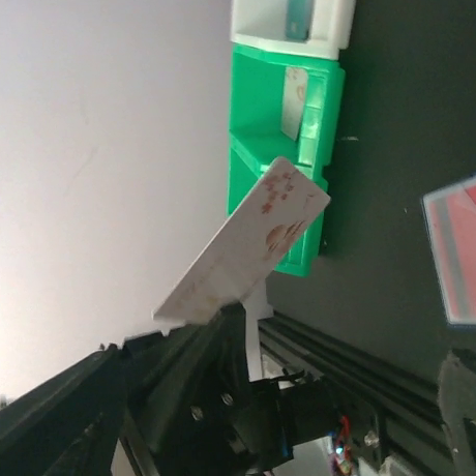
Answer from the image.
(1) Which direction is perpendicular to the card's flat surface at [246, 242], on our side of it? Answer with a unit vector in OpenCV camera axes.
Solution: (0.52, 0.61, -0.60)
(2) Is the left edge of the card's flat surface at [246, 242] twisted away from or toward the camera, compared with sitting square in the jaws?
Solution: toward the camera
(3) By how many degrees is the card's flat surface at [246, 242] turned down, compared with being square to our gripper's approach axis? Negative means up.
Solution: 21
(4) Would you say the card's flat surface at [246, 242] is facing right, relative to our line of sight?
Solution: yes
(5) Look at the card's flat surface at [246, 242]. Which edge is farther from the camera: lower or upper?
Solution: the lower edge
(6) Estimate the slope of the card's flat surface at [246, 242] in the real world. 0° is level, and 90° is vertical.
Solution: 73 degrees
